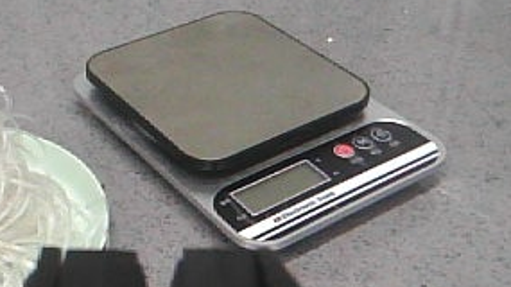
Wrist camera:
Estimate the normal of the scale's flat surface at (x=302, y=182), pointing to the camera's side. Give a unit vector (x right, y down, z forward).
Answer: (0.11, -0.75, -0.65)
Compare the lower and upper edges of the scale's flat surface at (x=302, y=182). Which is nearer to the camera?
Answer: The lower edge
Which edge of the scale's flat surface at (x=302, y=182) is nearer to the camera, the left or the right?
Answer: The left edge
